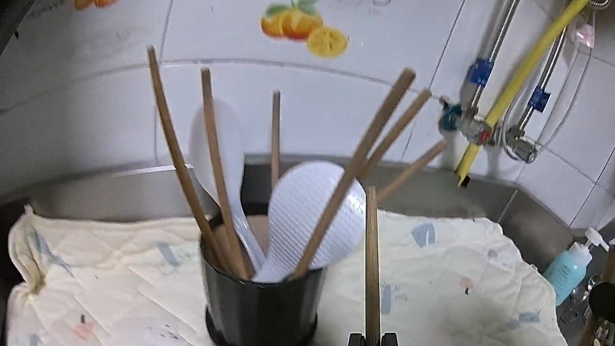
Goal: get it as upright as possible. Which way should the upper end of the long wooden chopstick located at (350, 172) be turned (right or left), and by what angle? turn it 12° left
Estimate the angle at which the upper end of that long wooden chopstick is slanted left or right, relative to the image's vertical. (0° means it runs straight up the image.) 29° right
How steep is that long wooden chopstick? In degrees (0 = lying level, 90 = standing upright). 76°
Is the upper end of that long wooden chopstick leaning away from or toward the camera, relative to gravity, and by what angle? 7° away from the camera
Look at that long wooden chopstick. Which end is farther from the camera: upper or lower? the lower end
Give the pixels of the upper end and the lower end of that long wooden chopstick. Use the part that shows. (411, 70) and (296, 279)
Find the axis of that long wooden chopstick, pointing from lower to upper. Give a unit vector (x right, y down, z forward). [0.39, -0.86, -0.33]
